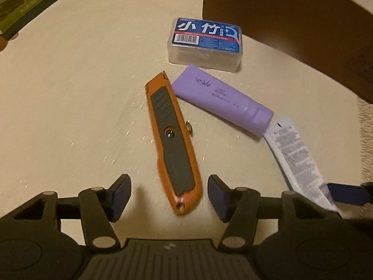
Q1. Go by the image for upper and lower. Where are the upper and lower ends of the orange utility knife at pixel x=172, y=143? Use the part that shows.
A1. x=156, y=73 and x=189, y=213

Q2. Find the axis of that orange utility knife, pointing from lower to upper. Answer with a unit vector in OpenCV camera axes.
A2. (-0.24, -0.89, 0.38)

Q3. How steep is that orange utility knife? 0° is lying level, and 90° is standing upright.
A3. 2 degrees

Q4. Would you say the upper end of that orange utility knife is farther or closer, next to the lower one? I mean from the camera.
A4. farther

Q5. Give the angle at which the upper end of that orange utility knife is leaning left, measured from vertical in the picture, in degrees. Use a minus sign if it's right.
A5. 13

